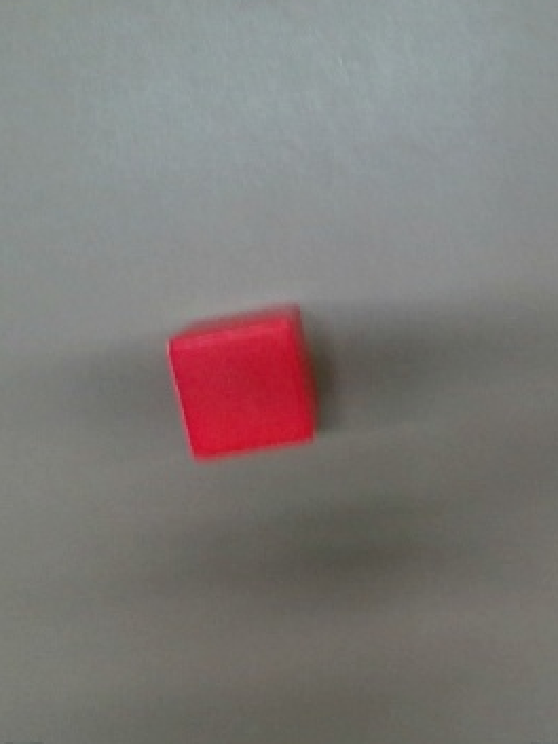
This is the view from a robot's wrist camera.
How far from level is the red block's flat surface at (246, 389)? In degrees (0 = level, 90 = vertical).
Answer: 1 degree
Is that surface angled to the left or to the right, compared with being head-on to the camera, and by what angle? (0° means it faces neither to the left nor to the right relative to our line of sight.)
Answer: 6 degrees left
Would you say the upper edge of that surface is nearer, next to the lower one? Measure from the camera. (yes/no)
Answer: Yes
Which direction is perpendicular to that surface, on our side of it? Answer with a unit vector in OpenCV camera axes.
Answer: x=-0.07, y=0.21, z=-0.97
